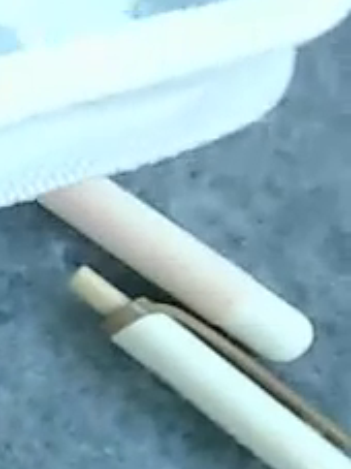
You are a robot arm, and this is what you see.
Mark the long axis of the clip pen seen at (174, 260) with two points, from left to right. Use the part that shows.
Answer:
(55, 179) and (306, 350)
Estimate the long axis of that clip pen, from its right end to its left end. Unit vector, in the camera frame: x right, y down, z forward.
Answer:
x=-0.79, y=-0.60, z=-0.15
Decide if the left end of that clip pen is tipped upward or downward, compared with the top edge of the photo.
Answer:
up
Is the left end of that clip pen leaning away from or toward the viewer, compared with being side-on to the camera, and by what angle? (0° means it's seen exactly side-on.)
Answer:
10 degrees toward
